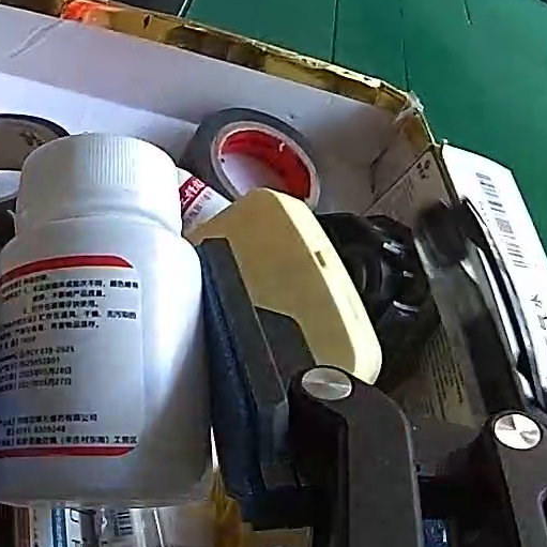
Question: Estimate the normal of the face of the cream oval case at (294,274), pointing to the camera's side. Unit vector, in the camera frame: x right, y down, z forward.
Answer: (-0.35, -0.27, -0.90)

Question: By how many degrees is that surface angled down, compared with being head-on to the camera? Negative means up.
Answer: -16

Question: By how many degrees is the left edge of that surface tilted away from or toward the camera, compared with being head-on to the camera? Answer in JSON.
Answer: {"direction": "away", "degrees": 20}

